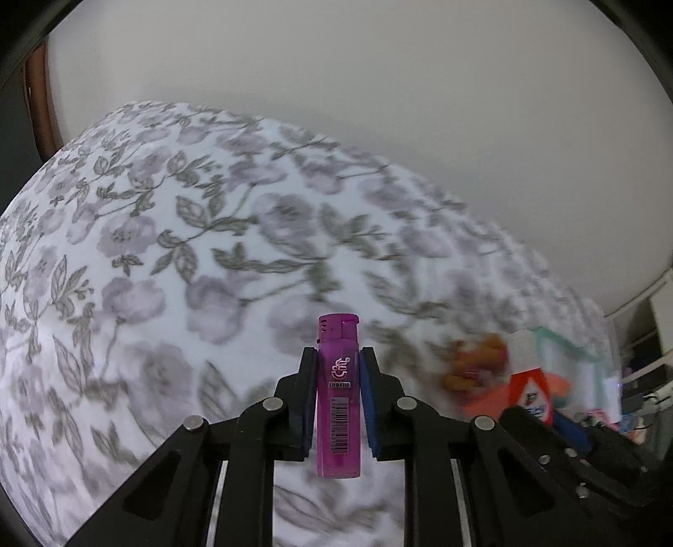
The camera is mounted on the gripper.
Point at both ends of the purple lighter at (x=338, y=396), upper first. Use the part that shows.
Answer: (x=339, y=313) and (x=337, y=478)
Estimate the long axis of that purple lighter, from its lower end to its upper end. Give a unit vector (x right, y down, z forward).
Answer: [0.02, -0.88, 0.48]
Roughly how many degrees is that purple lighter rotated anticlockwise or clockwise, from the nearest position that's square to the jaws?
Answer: 1 degree clockwise
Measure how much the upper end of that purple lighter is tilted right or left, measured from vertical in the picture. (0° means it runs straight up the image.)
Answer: 1 degree right
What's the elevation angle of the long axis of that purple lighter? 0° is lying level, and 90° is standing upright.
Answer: 4 degrees
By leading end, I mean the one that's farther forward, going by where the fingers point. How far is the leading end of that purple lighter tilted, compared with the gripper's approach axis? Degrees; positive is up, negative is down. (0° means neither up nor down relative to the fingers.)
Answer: 49
